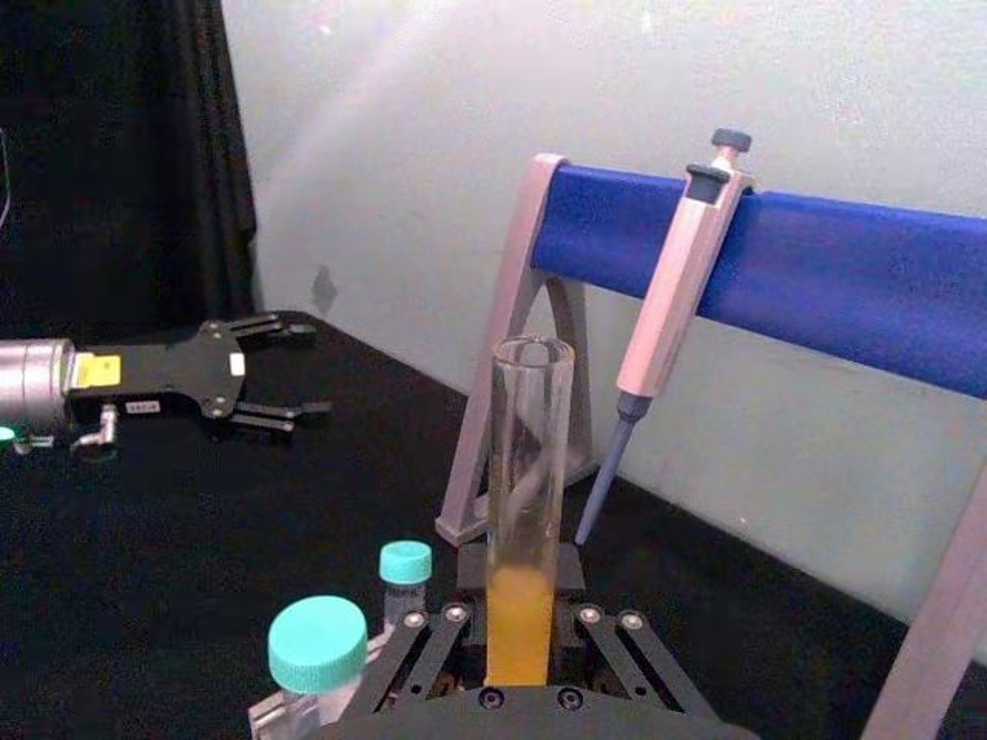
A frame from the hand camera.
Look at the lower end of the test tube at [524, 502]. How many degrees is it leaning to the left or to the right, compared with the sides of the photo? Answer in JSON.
{"direction": "left", "degrees": 3}

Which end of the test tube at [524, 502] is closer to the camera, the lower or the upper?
Upper.

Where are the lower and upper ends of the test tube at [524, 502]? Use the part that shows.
[515, 686] and [533, 336]

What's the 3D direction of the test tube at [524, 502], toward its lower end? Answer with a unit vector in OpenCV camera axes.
[-0.02, 0.92, 0.40]

